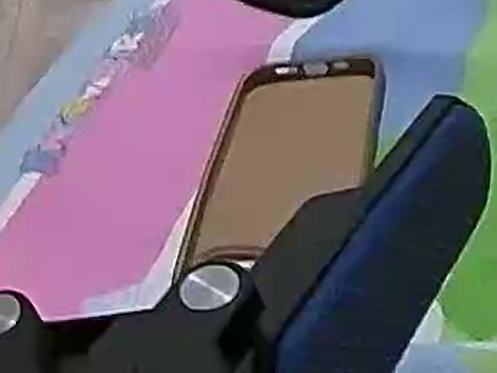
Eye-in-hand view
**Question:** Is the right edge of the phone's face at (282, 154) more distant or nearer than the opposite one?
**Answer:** nearer

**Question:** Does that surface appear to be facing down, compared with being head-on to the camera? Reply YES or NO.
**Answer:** NO

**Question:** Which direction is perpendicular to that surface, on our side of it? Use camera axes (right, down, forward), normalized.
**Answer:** x=-0.36, y=-0.71, z=-0.61

